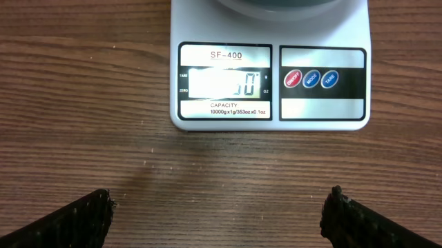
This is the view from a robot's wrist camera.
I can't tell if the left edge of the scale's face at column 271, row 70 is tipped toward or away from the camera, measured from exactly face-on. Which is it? toward
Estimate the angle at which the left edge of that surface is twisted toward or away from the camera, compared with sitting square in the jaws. toward by 4 deg
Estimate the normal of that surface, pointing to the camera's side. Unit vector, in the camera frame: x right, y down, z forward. [0.07, -0.01, -1.00]
